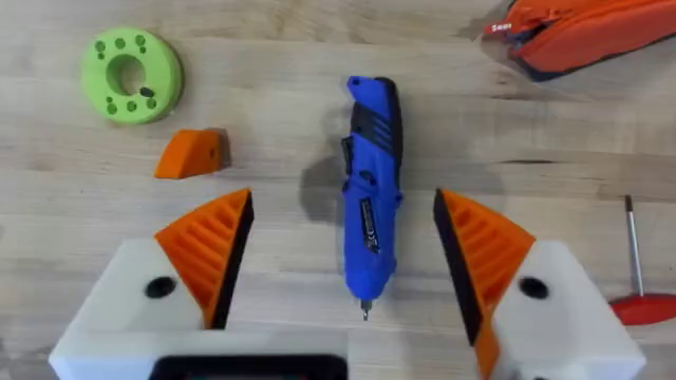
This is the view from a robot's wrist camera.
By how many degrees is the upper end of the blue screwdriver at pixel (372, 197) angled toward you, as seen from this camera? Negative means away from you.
6
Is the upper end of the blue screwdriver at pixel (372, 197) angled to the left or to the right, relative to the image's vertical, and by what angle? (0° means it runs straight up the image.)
2 degrees right
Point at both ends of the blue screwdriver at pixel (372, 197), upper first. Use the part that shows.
(376, 76) and (367, 320)
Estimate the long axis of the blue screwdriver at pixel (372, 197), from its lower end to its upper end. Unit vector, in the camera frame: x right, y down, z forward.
x=0.03, y=-1.00, z=-0.07
